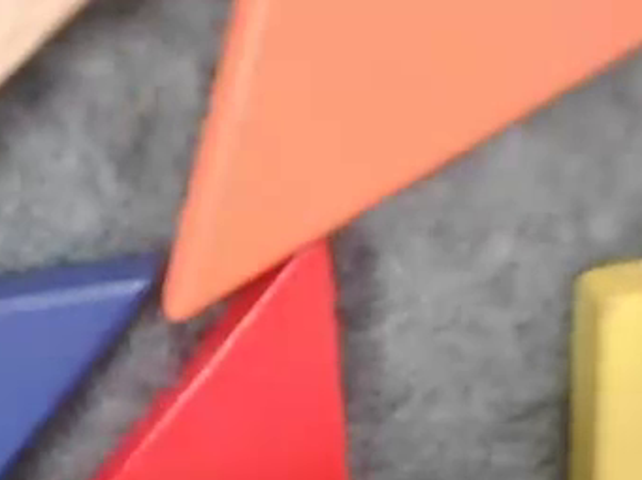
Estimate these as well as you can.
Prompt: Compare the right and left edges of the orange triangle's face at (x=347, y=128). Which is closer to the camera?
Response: left

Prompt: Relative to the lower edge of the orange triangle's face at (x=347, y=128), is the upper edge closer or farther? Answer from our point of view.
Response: closer

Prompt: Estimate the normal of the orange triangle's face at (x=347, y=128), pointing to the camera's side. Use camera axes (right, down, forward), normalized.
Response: x=0.25, y=0.34, z=-0.91

